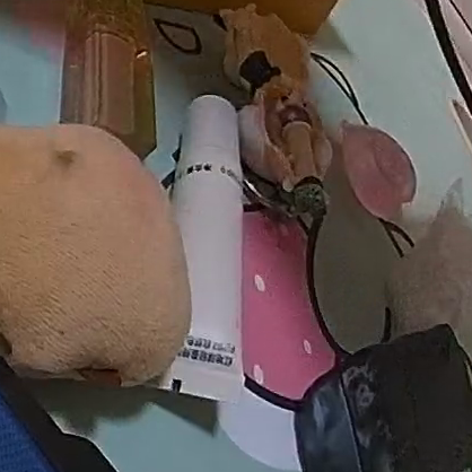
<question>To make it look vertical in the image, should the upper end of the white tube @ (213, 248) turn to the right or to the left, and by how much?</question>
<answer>turn it 2° to the right</answer>
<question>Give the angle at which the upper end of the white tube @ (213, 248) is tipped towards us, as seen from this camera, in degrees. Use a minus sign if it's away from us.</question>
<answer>-37</answer>
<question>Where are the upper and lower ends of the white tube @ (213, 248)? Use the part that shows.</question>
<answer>(201, 95) and (209, 401)</answer>
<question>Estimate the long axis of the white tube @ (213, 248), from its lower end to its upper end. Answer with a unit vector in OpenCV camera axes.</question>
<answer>x=-0.07, y=-0.80, z=0.60</answer>
